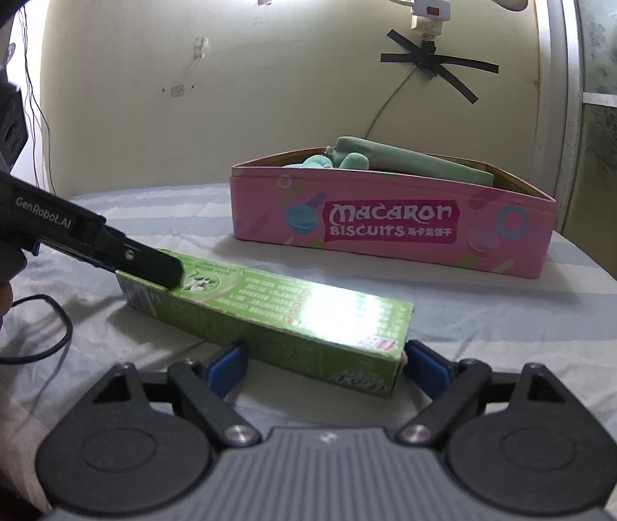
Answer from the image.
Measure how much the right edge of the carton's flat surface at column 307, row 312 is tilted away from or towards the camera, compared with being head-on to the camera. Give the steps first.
Normal (right, down, forward): (-0.05, -0.83, -0.55)
Result: 4 deg towards the camera
